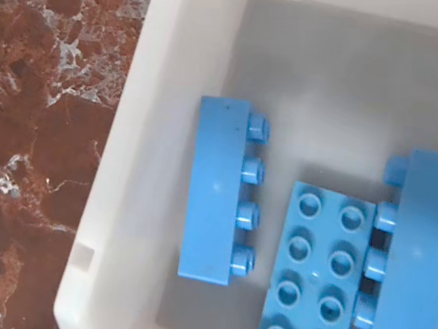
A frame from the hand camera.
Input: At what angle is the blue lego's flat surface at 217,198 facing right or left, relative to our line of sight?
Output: 11 degrees left
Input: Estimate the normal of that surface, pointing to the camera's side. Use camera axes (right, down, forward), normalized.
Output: x=-0.19, y=-0.04, z=-0.98
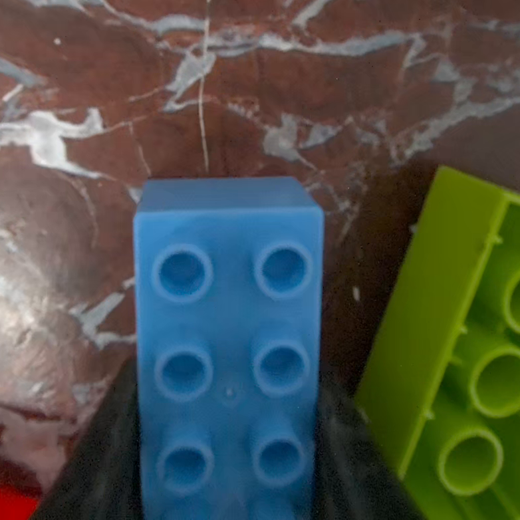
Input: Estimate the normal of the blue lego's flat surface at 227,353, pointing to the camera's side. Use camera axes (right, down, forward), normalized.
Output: x=0.13, y=0.33, z=-0.94
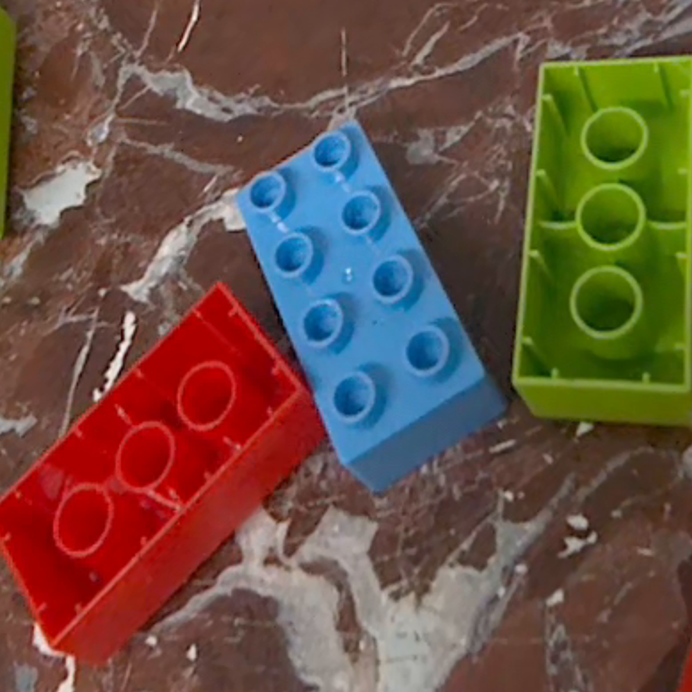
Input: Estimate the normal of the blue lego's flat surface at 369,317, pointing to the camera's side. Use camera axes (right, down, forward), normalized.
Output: x=-0.37, y=-0.33, z=-0.87
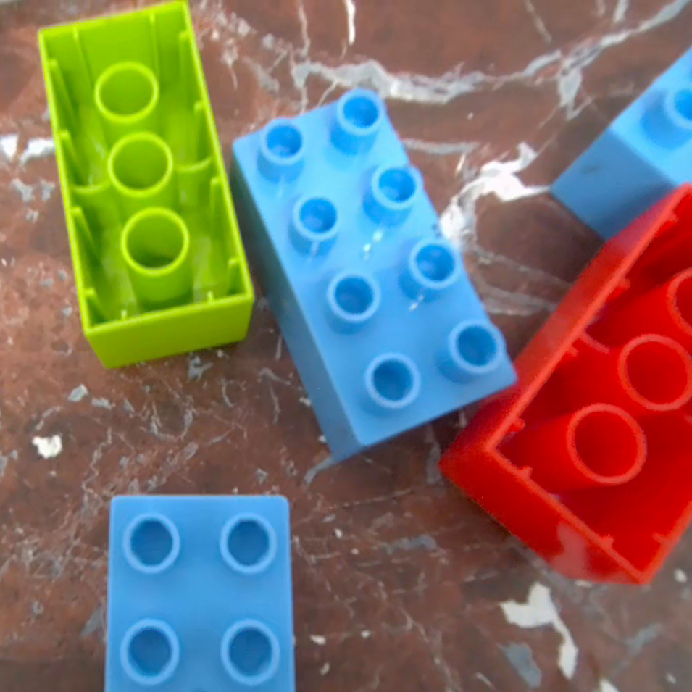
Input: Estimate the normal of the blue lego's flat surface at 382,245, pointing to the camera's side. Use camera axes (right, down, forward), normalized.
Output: x=0.25, y=-0.34, z=-0.91
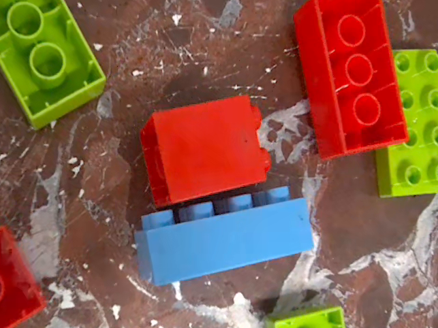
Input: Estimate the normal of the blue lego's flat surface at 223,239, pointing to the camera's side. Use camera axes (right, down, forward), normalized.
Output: x=0.33, y=-0.13, z=-0.94
